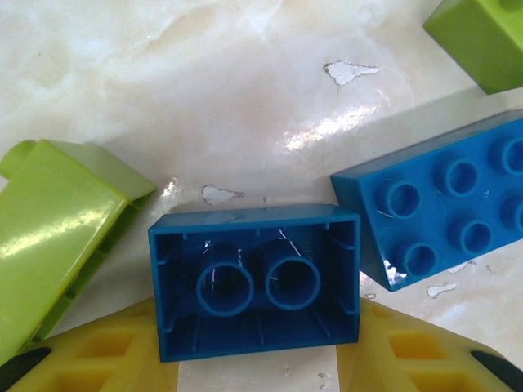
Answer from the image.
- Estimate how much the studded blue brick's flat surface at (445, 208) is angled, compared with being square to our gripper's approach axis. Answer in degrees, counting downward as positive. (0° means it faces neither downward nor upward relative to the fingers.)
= -21
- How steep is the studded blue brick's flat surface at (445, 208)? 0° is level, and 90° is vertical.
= 2°
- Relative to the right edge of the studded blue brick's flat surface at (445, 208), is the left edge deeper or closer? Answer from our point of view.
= closer
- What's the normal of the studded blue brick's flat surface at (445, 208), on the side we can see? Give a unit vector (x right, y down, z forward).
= [0.12, 0.08, -0.99]
